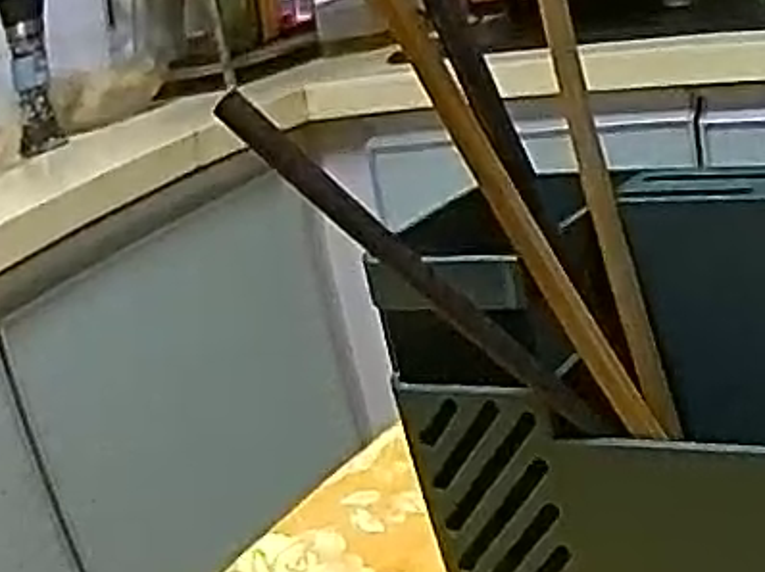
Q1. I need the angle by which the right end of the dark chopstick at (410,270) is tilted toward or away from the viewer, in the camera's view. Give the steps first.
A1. Ends: right (607,438); left (222,97)
Axis, left to right (right, down, forward): x=0.77, y=0.64, z=0.08
Result: Away by 6 degrees

